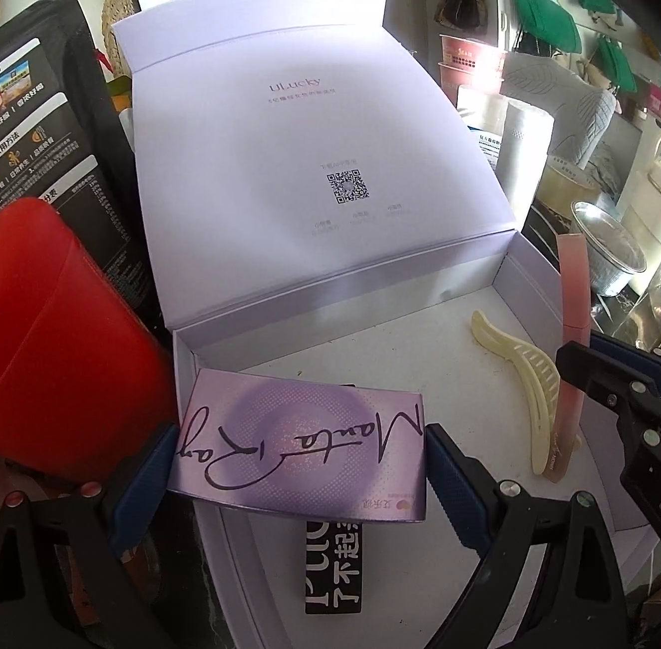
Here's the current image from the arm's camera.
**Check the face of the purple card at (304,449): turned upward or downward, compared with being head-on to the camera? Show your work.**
Normal (right, down, forward): (0.07, -0.60, -0.80)
Result: Up.

